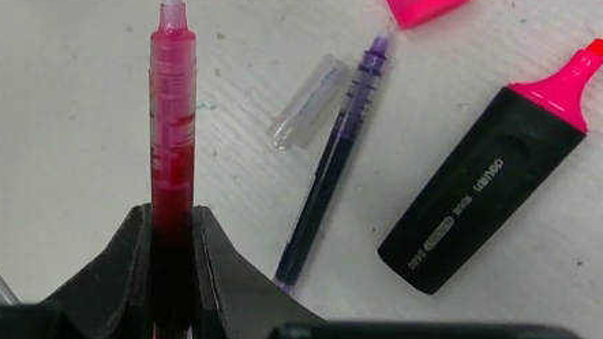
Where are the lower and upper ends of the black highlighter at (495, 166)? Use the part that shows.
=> (401, 277) and (602, 39)
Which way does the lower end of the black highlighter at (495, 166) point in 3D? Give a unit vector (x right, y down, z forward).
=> (-0.56, 0.79, 0.25)
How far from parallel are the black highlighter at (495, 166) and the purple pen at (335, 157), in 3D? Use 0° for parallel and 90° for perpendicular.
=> 14°
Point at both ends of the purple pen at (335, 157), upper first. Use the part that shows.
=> (389, 22) and (282, 288)
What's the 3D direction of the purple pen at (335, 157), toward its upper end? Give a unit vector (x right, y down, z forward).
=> (0.36, -0.91, -0.19)
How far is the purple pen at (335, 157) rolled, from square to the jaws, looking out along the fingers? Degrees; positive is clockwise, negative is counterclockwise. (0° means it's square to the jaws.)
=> 23
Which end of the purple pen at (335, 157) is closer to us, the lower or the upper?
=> the upper end
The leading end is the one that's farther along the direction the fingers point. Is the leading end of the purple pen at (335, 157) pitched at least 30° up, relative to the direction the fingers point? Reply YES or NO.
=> YES
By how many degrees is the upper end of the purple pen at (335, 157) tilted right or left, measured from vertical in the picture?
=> 22° right
